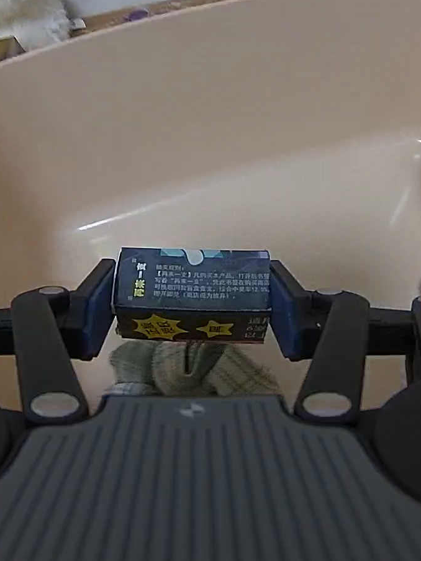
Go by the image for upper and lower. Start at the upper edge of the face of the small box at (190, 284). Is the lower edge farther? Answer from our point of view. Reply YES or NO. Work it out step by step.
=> Normal (right, down, forward): [0.01, -0.49, -0.87]
Result: NO
